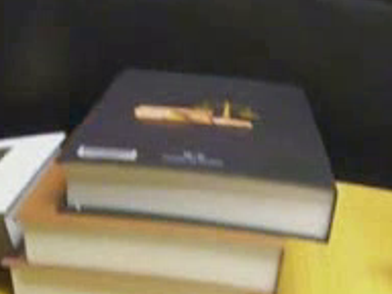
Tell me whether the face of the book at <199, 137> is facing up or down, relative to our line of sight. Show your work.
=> Normal (right, down, forward): [0.07, -0.94, -0.34]
Result: up
